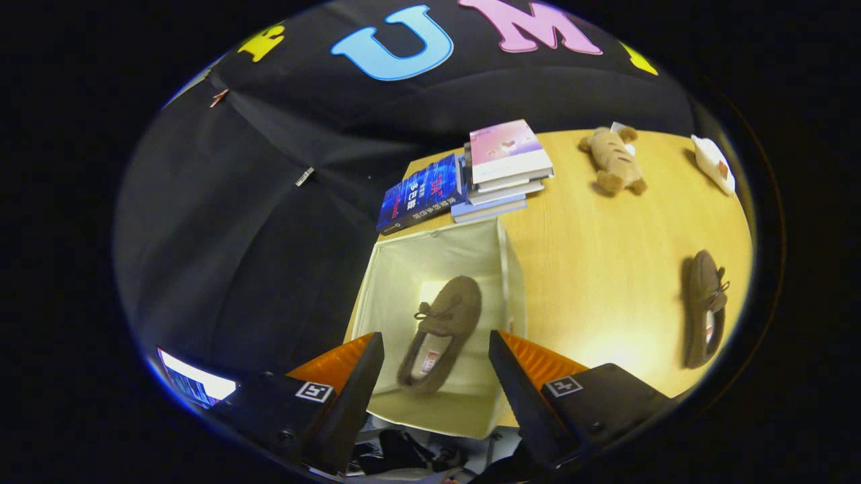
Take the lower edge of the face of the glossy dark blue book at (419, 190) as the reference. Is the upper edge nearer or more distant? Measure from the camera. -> More distant.
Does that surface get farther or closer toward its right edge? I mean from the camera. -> Closer.
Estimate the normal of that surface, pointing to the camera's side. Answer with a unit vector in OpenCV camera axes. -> x=-0.63, y=-0.43, z=-0.65
